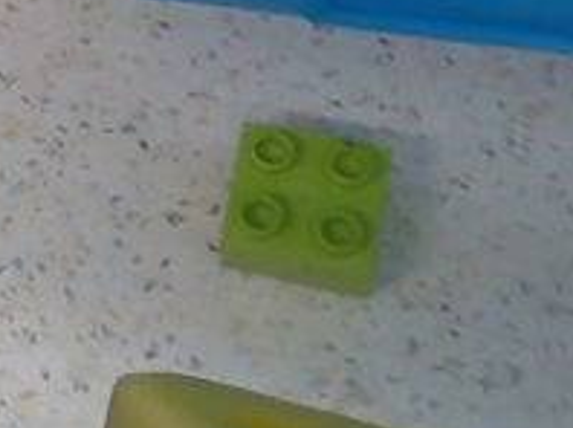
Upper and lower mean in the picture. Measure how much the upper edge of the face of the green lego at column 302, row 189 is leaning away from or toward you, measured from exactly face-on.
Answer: 20° away
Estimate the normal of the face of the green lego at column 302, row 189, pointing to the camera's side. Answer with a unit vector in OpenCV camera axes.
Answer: x=0.00, y=-0.32, z=-0.95
